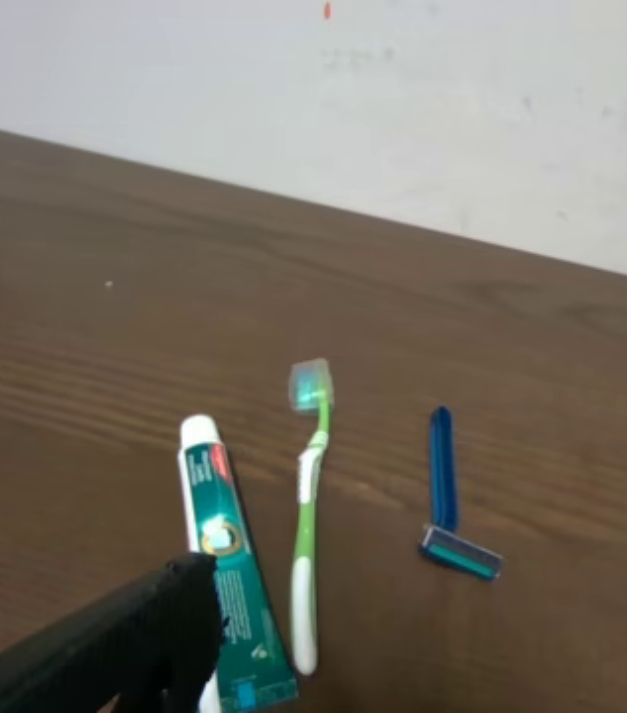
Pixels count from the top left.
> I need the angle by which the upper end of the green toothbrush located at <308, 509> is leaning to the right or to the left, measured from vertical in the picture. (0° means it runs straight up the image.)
To the right by 3°.
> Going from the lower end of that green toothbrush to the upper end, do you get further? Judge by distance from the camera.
Yes.
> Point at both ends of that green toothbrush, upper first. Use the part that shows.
<317, 359> and <298, 675>
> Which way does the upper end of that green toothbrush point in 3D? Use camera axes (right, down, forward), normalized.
[0.04, -0.57, 0.82]
